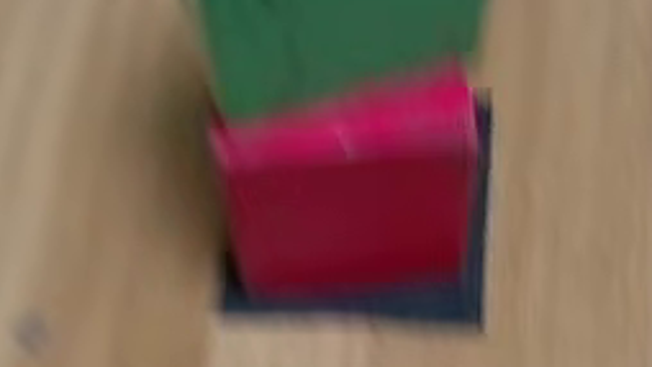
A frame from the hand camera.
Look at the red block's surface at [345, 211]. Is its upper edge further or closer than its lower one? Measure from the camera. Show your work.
Normal (right, down, forward): x=0.07, y=0.79, z=-0.61
Result: Closer
